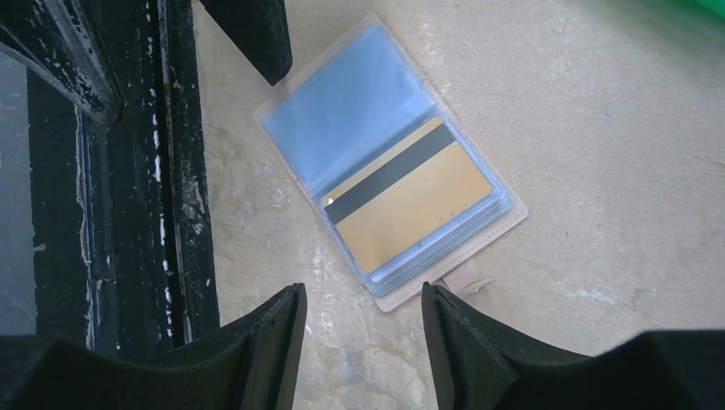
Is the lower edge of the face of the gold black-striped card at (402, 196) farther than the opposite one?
no
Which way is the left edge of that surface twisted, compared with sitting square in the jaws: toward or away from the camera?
away from the camera
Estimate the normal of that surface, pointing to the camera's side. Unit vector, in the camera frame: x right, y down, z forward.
[-0.28, -0.13, -0.95]
